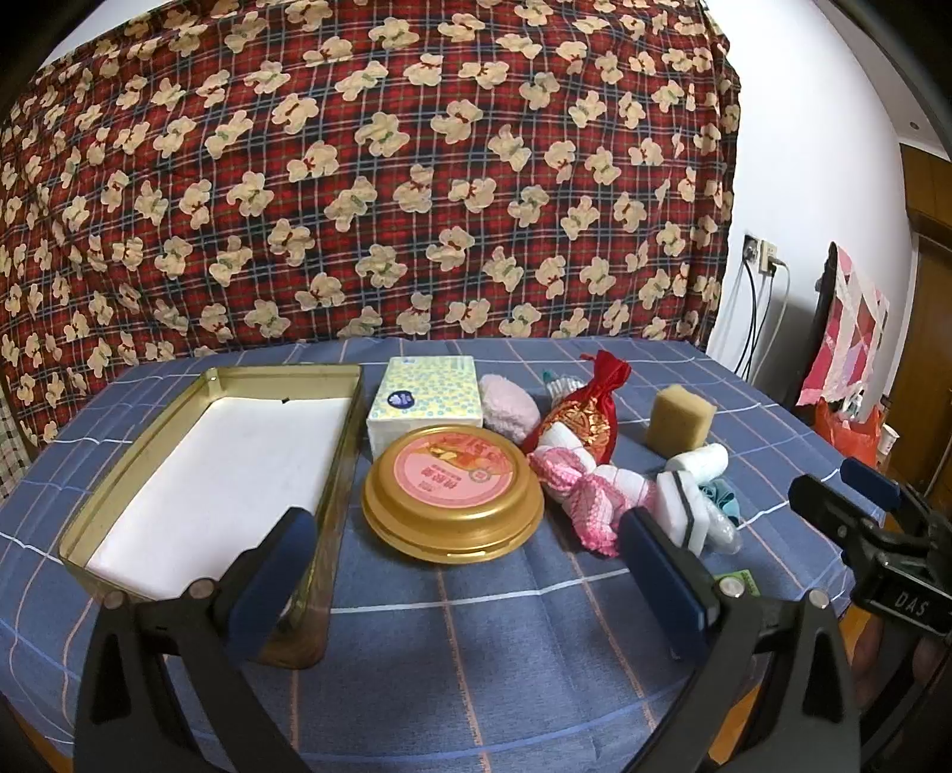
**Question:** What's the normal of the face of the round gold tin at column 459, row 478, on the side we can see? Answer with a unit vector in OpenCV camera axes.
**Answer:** x=0.07, y=-0.89, z=-0.45

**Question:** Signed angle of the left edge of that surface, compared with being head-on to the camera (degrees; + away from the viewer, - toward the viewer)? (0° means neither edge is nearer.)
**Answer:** -4

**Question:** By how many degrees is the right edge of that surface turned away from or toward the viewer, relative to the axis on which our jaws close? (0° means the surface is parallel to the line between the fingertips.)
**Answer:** 3° away from the viewer

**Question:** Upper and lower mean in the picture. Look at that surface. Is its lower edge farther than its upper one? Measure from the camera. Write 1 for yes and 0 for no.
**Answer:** 0

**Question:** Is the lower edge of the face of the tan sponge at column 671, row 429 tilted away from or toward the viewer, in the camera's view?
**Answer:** away from the viewer

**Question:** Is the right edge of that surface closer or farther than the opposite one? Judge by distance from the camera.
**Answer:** closer

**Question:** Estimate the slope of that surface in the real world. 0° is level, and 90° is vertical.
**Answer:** 88°

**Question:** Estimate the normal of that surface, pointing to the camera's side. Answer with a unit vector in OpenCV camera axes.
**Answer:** x=-0.77, y=0.27, z=-0.58

